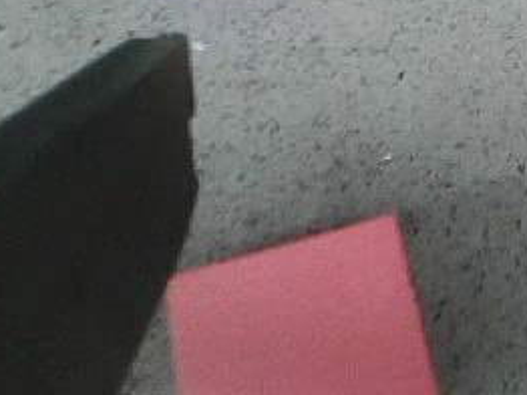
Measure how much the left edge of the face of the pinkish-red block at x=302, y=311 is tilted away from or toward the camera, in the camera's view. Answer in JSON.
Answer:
{"direction": "toward", "degrees": 2}
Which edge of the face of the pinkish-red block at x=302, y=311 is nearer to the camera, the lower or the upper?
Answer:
The lower edge
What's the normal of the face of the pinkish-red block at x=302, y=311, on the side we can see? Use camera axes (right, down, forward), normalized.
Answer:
x=0.00, y=-0.27, z=-0.96
